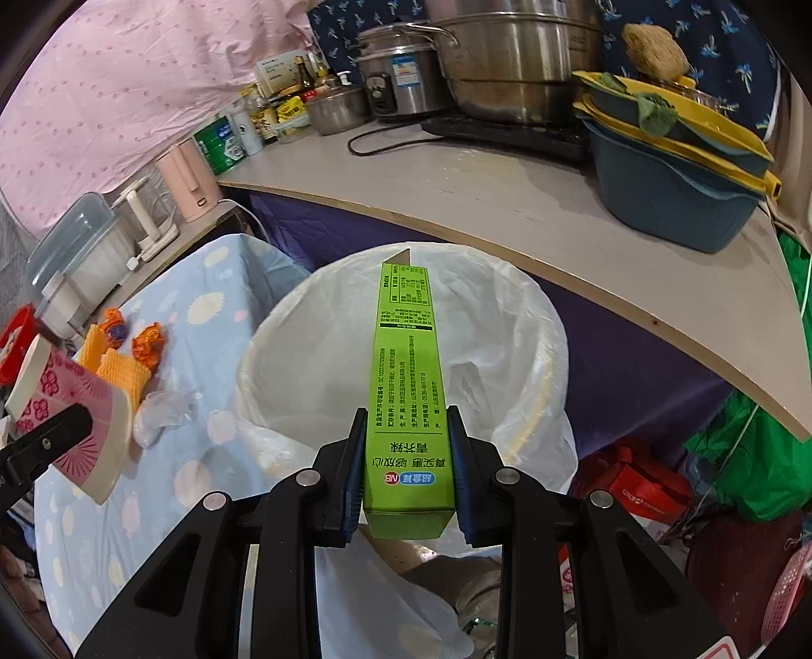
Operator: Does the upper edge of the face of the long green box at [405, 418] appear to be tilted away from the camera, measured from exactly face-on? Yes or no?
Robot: Yes
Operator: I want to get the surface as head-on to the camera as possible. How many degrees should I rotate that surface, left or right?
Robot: 0°
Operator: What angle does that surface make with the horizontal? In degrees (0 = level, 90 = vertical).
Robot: 14°
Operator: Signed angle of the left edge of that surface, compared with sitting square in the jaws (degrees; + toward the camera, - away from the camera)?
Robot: 0
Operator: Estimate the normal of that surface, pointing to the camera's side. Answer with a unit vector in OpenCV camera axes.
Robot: x=0.01, y=-0.72, z=-0.69
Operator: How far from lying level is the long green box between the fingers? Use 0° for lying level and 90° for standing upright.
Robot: 7°
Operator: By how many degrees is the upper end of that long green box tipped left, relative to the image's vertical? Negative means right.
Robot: 0
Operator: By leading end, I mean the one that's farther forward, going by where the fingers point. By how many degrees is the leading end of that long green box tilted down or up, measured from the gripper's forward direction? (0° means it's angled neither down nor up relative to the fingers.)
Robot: Up by 31°
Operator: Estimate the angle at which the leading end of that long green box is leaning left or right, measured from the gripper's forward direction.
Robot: 0°
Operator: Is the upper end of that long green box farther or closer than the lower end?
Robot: Farther
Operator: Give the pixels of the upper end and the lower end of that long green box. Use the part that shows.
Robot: [406, 250] and [408, 539]
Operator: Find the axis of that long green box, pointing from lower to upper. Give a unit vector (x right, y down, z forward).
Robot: x=0.00, y=-0.69, z=0.72
